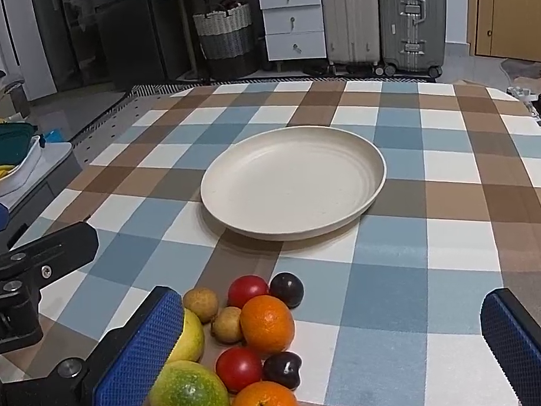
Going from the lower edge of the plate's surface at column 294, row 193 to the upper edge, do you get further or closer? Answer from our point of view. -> Further.
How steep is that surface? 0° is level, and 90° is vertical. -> 2 degrees.
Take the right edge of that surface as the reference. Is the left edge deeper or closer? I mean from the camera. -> Deeper.
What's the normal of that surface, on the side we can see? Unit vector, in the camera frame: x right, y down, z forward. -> [-0.17, -0.75, -0.63]
